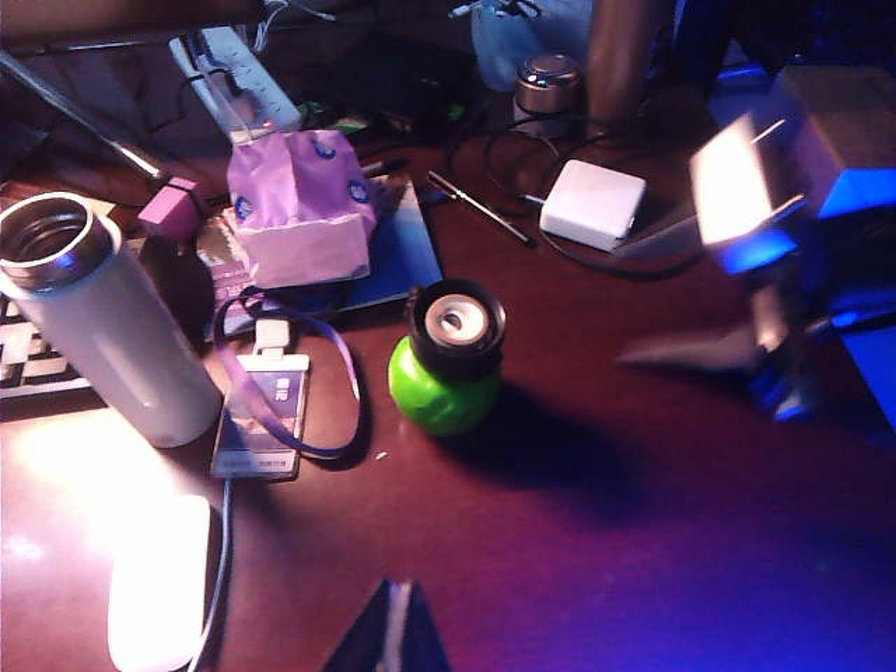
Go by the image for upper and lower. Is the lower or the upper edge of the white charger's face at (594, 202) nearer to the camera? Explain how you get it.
Normal (right, down, forward): (-0.03, -0.57, -0.82)
Result: lower

